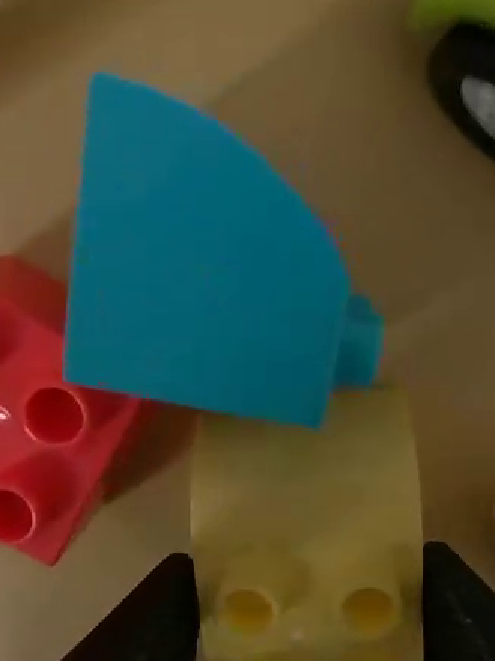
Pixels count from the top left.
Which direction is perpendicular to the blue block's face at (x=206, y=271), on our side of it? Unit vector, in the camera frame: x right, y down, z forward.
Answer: (-0.09, 0.13, -0.99)
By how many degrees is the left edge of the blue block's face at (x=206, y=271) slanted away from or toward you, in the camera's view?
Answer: Away by 9 deg
